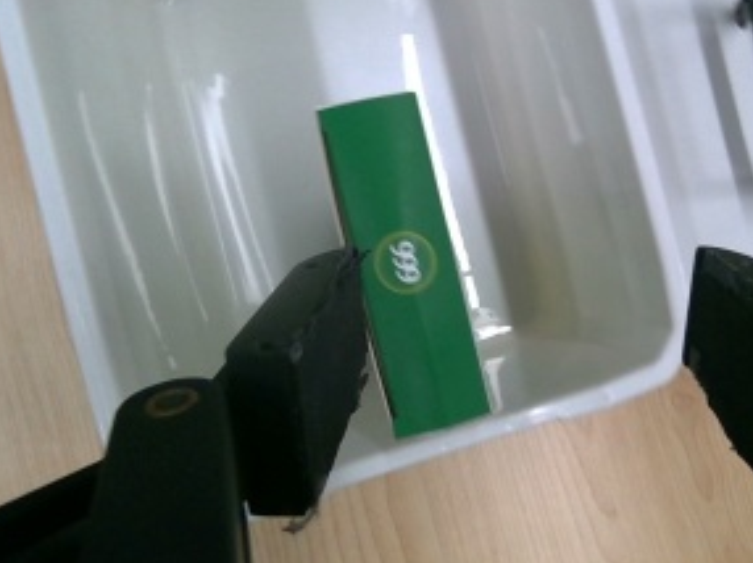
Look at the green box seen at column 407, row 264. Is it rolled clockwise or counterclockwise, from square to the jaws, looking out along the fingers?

Counterclockwise

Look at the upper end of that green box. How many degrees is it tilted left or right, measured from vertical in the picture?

12 deg left

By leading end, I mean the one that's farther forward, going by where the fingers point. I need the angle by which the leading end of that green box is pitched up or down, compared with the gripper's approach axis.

71 deg up

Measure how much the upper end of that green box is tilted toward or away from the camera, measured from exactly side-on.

2 deg away from the camera

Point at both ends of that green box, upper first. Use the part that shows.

column 373, row 98 and column 441, row 429

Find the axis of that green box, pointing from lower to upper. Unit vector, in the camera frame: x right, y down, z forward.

(-0.20, -0.98, 0.01)

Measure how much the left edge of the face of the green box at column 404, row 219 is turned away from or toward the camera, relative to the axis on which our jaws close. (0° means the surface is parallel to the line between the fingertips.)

8 deg toward the camera

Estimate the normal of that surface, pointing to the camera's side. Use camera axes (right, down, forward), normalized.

(-0.04, -0.03, -1.00)

